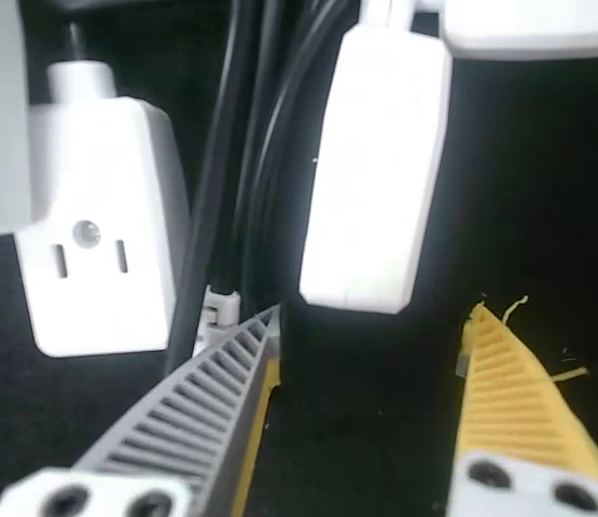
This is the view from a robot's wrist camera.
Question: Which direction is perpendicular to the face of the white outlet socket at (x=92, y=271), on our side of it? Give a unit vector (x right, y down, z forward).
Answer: x=-0.06, y=0.22, z=-0.97

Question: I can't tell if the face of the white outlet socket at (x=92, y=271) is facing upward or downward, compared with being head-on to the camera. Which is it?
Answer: downward

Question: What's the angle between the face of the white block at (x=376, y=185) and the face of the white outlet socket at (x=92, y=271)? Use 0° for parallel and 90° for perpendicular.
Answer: 5°

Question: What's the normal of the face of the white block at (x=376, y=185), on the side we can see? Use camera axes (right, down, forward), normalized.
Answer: x=-0.12, y=0.16, z=-0.98

